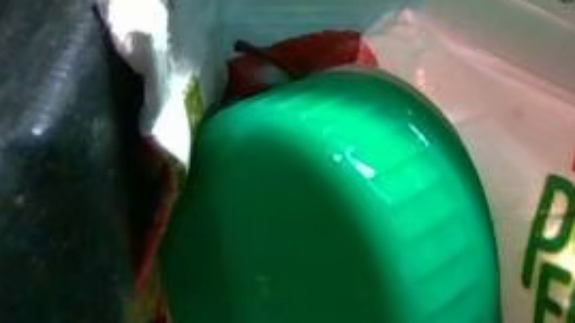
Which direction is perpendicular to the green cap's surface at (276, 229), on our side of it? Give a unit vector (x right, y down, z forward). [-0.49, 0.30, -0.82]
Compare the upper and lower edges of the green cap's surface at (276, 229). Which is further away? The lower edge.
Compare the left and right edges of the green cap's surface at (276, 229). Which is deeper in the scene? The left edge.
